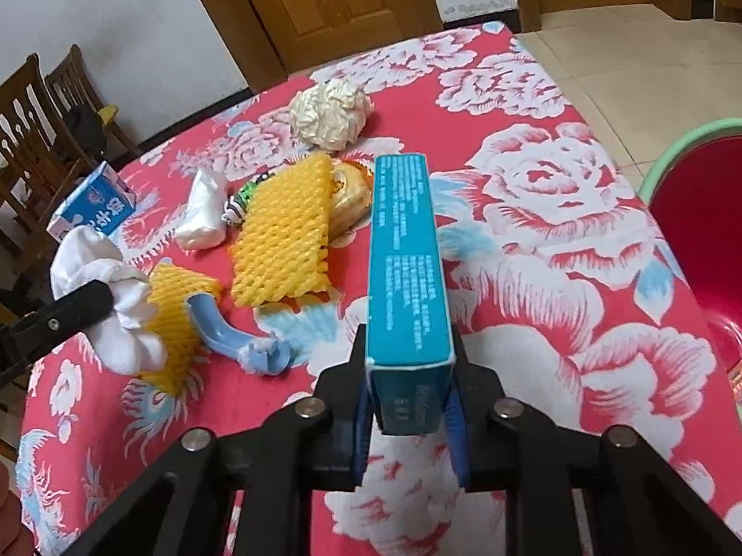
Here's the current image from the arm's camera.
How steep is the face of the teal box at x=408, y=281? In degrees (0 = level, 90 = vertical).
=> 16 degrees
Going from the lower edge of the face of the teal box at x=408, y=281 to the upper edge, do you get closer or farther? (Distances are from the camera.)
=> farther
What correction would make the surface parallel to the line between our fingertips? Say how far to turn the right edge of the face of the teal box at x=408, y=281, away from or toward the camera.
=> turn it away from the camera by 2 degrees
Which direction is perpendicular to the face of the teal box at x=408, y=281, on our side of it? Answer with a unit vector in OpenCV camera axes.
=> x=-0.10, y=-0.64, z=-0.76
